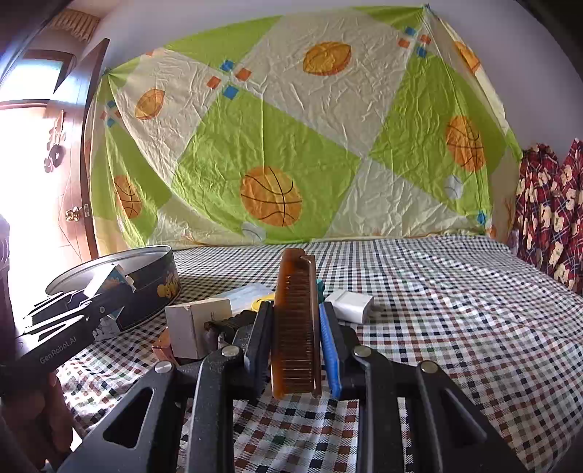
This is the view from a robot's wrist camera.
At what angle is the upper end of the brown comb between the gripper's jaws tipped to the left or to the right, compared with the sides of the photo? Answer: 0 deg
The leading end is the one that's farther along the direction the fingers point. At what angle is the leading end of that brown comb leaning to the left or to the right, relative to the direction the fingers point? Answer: 1 deg right
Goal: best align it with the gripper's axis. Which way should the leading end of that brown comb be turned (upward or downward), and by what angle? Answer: turn it 29 deg down
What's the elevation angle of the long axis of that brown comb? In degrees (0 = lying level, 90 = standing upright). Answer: 29 deg
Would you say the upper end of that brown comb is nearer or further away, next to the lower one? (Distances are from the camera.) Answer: further away
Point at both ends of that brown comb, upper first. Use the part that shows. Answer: x=297, y=248 and x=295, y=399
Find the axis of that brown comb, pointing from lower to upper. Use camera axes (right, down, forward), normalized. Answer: (0.02, -0.65, 0.76)
